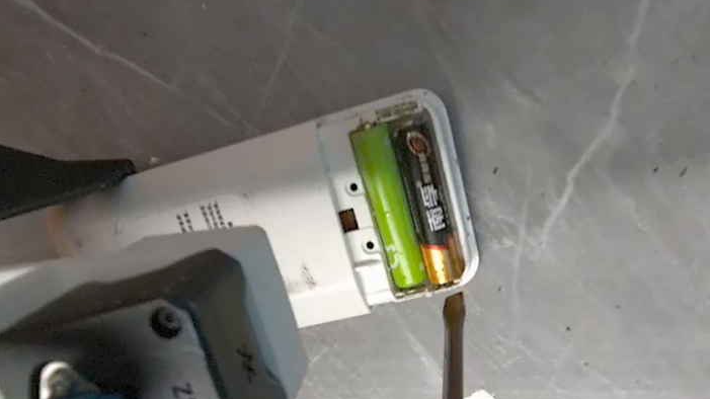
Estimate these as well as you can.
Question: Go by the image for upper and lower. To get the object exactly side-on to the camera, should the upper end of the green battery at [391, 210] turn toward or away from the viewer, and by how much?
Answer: Turn it 6° away from the viewer.

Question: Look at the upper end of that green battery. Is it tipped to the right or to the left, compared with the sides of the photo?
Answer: To the left.

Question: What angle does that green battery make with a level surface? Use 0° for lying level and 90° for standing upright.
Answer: 5°.

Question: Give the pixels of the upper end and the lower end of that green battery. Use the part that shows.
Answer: [368, 125] and [413, 290]

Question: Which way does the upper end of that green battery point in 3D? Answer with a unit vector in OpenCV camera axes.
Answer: x=-0.29, y=-0.95, z=-0.07

